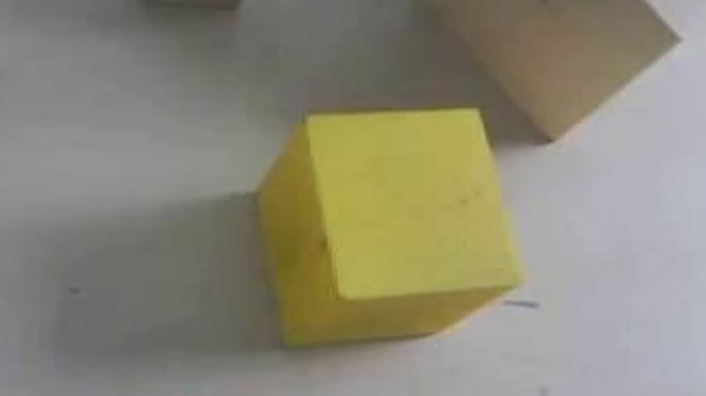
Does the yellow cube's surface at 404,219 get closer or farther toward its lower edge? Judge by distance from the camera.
closer

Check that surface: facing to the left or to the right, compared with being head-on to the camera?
right

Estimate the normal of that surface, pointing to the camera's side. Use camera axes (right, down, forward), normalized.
[0.32, -0.37, -0.87]

